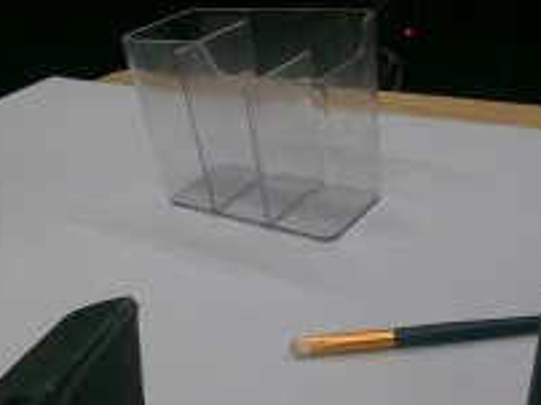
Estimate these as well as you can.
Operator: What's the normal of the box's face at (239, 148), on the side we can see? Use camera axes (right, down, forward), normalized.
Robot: (-0.59, 0.46, -0.66)
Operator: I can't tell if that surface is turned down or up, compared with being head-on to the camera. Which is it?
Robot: Down.
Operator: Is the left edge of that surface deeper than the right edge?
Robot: Yes.
